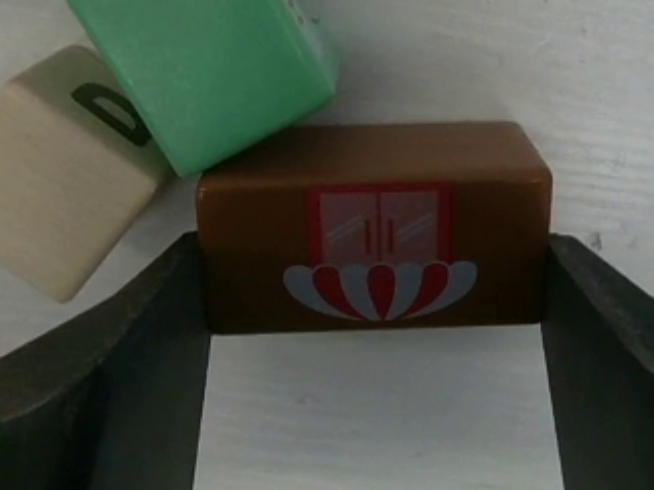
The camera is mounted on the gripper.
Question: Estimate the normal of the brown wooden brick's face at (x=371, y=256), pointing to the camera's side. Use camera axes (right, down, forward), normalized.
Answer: x=-0.03, y=0.42, z=-0.91

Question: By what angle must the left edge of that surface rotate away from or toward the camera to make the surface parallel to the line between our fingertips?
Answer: turn it away from the camera by 3 degrees

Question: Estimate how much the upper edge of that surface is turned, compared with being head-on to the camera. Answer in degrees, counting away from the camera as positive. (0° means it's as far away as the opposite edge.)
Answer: -26

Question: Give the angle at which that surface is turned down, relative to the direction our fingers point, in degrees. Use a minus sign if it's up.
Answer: -33

